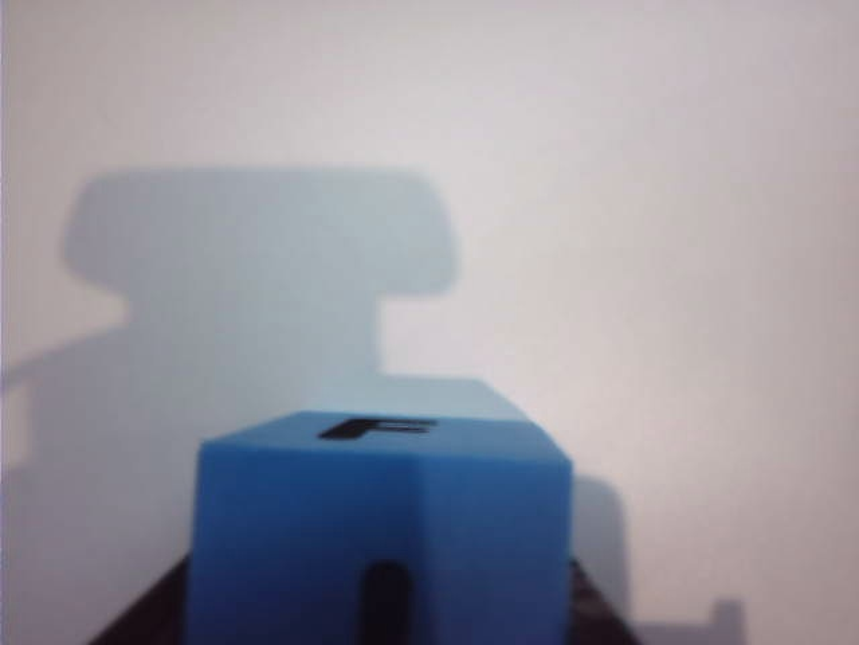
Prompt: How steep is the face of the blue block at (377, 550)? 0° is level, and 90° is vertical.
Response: 2 degrees

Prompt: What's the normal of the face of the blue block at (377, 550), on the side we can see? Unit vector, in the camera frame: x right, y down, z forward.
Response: [-0.04, -0.06, -1.00]

